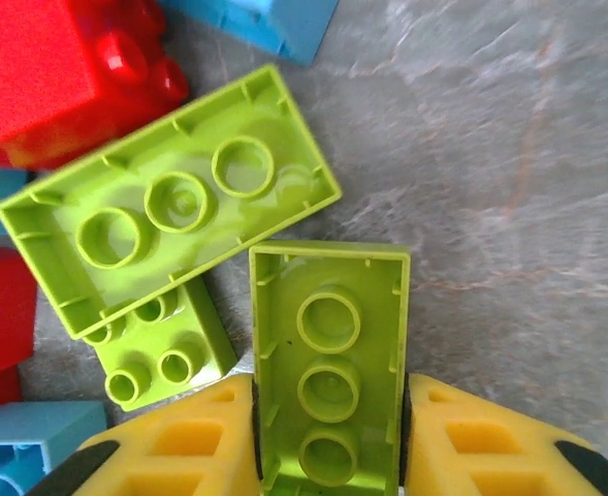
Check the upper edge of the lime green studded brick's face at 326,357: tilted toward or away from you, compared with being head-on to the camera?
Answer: Toward
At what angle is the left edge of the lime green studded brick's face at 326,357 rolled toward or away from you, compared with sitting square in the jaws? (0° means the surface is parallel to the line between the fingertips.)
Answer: Away by 8°
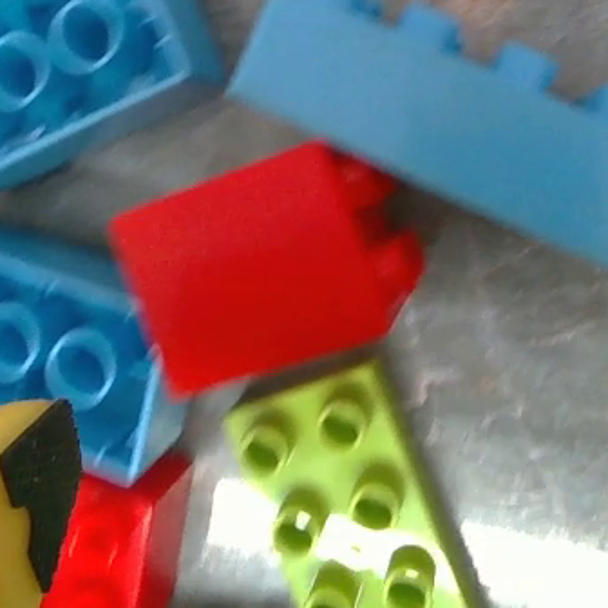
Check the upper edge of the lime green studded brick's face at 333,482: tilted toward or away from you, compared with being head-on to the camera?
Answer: Toward
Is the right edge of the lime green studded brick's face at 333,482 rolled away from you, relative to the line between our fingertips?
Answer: No
